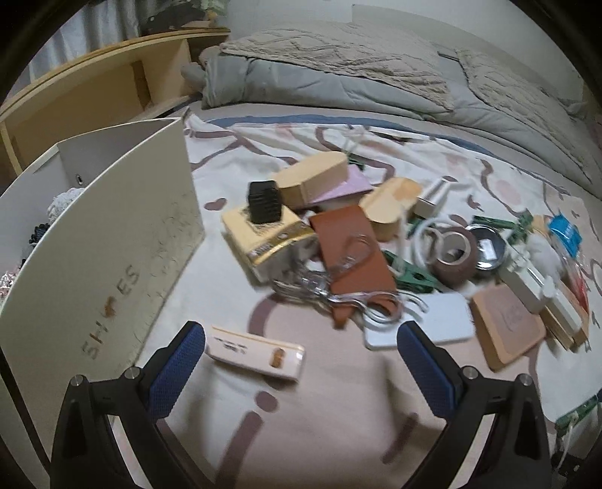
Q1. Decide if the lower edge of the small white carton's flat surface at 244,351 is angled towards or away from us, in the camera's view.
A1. Towards us.

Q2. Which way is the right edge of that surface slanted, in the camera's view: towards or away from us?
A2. Towards us.

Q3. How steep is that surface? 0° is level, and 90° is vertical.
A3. 9°.

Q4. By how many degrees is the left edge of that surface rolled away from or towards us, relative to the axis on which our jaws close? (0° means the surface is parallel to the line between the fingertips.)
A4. Away from us by 10°.

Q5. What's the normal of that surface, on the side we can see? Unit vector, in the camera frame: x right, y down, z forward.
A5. [-0.16, -0.60, -0.78]

